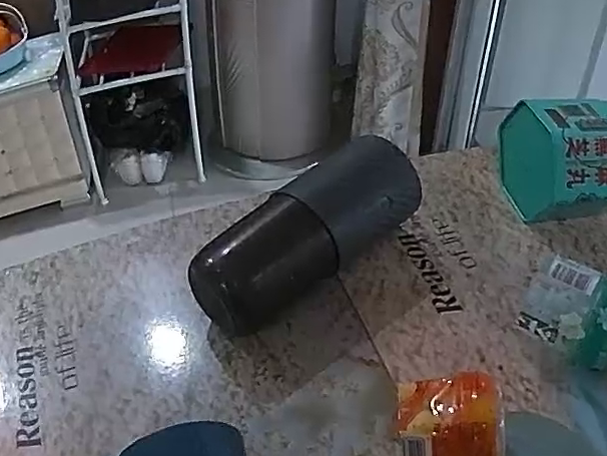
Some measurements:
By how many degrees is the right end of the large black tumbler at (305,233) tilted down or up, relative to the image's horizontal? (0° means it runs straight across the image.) Up by 38°
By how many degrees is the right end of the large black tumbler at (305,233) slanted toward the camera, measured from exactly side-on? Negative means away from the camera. -26
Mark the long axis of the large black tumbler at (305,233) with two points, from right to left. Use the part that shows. (407,157) and (206,313)
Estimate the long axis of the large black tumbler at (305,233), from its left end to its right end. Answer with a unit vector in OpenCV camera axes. (0.72, -0.55, 0.43)
